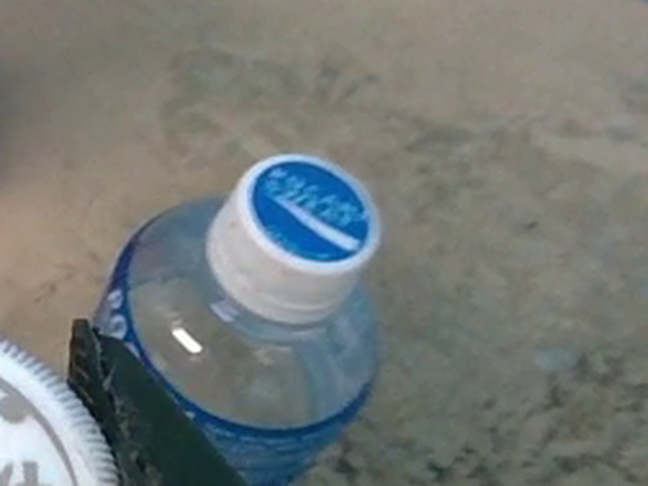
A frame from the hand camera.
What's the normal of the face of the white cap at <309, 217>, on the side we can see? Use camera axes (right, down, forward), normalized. (0.31, -0.50, -0.81)
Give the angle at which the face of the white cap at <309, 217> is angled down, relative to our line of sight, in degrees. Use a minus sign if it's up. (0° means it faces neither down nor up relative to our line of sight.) -33
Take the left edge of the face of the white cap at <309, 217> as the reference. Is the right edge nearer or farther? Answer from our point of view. farther
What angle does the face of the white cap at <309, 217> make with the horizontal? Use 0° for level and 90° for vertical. 2°
